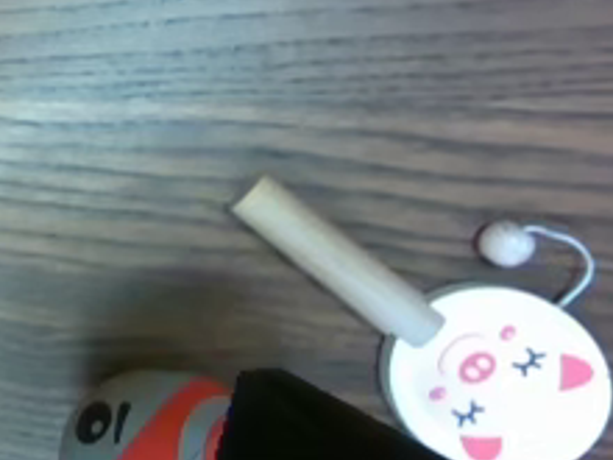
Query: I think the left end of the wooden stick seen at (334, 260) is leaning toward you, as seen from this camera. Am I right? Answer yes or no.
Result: Yes.
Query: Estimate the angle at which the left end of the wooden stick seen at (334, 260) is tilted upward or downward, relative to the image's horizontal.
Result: 38 degrees upward.
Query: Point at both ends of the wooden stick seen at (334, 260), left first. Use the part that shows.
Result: (246, 192) and (432, 336)
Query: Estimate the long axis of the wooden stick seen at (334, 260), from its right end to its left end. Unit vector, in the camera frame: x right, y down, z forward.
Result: (-0.75, -0.64, -0.18)
